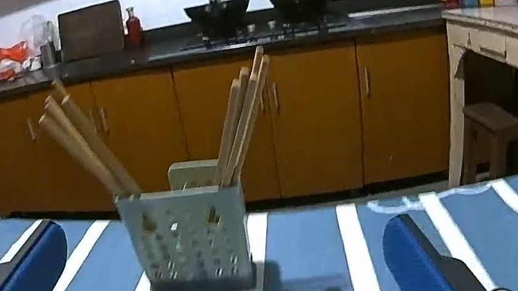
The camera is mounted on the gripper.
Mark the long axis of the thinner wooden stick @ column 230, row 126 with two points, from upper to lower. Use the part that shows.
column 242, row 67 and column 217, row 184
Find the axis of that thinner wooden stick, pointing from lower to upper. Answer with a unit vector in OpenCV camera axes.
(0.22, -0.80, -0.56)
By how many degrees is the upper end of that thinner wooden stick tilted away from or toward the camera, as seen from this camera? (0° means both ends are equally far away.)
toward by 33°
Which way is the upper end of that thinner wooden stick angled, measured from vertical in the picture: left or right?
right
